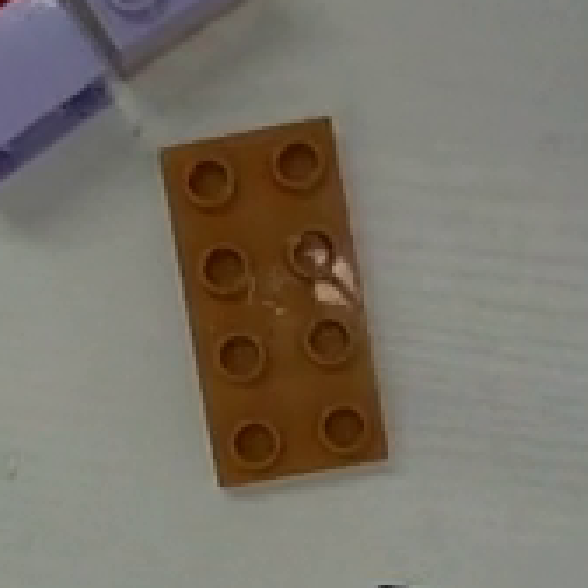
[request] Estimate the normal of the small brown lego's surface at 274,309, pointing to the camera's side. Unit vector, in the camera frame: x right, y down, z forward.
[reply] (0.10, -0.01, -0.99)
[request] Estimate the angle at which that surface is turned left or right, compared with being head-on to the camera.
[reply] Right by 5 degrees.
